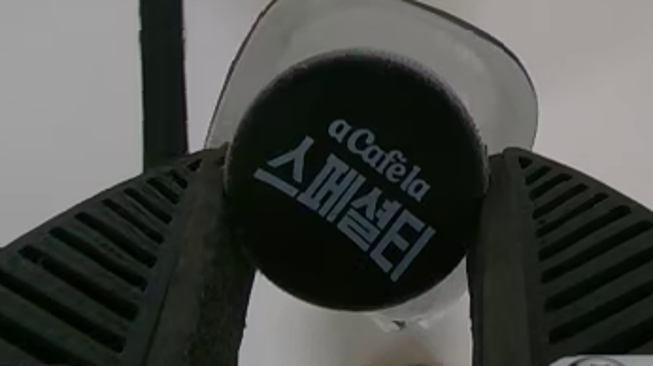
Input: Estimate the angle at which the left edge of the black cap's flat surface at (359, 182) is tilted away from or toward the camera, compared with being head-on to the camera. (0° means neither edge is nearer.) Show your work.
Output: Normal (right, down, forward): (-0.12, 0.20, -0.97)
Result: 5° away
